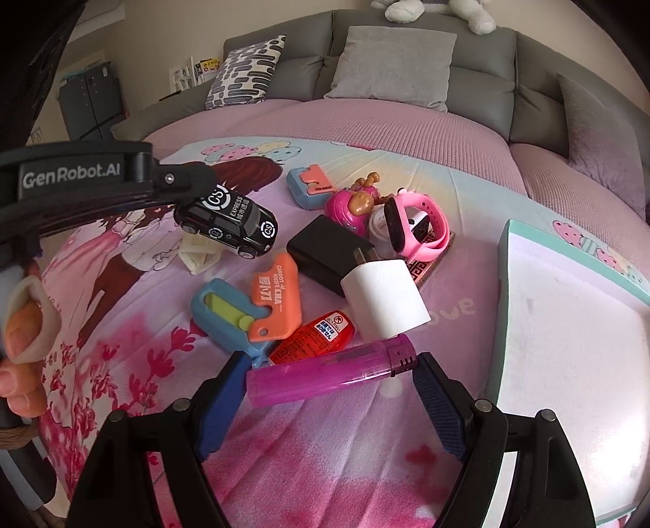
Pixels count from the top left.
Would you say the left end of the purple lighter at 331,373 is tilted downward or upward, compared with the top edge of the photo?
downward
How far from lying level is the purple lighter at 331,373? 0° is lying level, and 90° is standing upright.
0 degrees
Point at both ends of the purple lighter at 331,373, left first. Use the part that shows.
245,391 and 415,348
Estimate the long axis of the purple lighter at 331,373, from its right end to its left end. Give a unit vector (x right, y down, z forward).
(-0.97, 0.22, -0.10)
